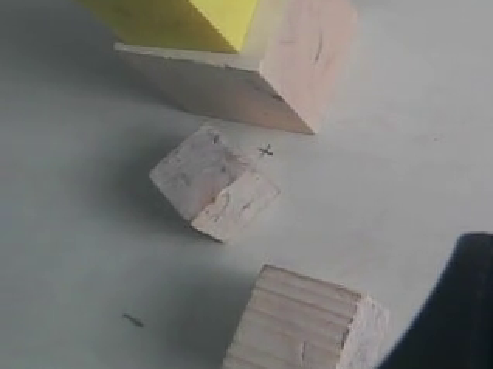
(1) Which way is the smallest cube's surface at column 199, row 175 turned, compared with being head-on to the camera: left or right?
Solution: Left
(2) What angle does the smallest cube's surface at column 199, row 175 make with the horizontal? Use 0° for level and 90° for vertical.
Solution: 0°
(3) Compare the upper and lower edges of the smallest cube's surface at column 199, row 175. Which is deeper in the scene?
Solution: The upper edge
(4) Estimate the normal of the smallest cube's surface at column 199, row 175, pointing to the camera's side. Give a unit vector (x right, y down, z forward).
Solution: [-0.41, -0.31, -0.86]
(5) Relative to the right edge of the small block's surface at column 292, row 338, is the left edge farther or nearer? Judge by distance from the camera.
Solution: Farther
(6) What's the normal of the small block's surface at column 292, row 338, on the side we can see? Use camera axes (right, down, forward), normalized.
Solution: [-0.42, -0.32, -0.85]
